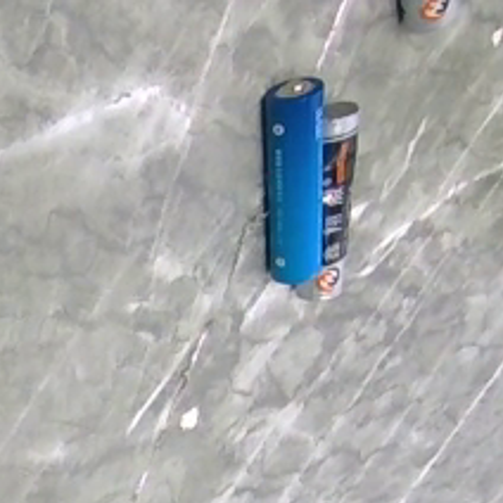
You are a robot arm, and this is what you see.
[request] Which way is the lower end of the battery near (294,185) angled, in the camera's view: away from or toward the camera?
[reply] Away.
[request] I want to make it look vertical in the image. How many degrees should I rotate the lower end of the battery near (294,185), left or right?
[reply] Turn it left by 1 deg.
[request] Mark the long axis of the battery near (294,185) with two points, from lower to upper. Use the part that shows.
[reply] (296,284) and (292,79)
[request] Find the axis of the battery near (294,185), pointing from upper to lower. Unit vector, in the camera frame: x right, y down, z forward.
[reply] (0.10, 0.87, 0.48)
